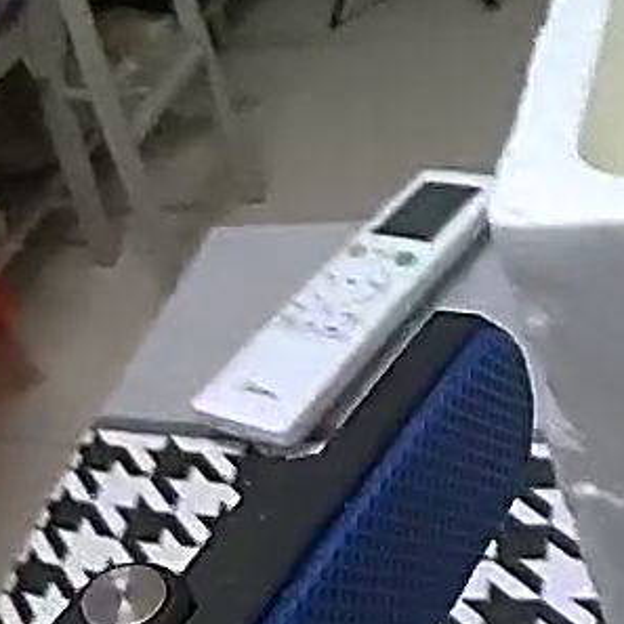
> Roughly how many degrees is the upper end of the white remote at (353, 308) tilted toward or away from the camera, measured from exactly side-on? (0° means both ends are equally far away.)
Away by 41°
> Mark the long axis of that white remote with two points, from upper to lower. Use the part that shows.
(482, 168) and (228, 449)
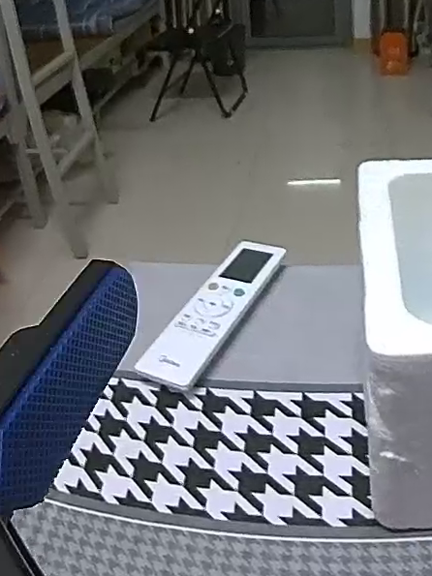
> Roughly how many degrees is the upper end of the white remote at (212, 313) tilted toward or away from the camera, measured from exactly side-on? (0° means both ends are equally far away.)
Away by 40°
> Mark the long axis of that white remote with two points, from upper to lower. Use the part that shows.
(271, 238) and (154, 386)
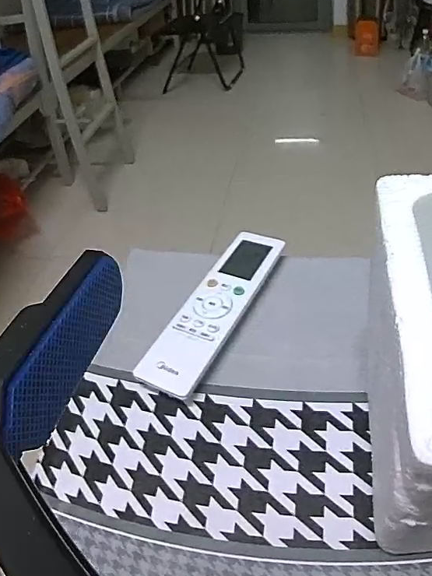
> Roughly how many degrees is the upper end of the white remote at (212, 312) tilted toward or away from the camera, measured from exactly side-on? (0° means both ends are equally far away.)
Away by 33°
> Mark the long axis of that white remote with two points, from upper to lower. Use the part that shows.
(269, 231) and (154, 391)
